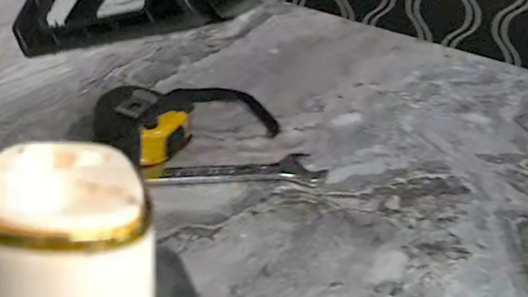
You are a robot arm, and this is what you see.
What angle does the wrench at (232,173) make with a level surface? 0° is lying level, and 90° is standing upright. 1 degree.
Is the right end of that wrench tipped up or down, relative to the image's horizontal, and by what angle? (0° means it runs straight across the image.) Up by 2 degrees.
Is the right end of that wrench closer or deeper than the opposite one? Deeper.
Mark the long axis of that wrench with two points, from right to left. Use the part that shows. (327,169) and (143,176)
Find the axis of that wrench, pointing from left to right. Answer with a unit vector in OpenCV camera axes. x=0.90, y=-0.07, z=0.42
